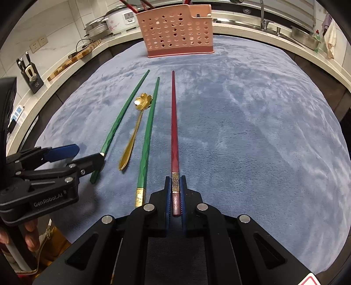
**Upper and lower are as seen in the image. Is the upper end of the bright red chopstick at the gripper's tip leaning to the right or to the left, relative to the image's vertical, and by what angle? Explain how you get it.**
Ends: upper x=173, y=70; lower x=176, y=216
Result: 1 degree left

